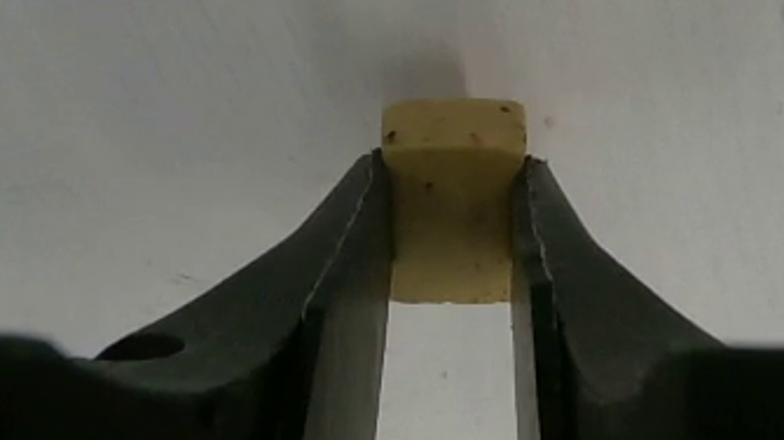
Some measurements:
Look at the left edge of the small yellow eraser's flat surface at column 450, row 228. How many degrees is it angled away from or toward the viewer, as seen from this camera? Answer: 2° away from the viewer
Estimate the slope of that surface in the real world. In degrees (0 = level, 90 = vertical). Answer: 4°
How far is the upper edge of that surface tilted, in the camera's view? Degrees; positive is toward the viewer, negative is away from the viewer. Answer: 40
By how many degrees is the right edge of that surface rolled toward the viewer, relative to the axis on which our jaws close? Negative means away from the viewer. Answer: -1
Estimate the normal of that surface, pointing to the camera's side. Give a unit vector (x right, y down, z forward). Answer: x=-0.08, y=0.64, z=-0.76
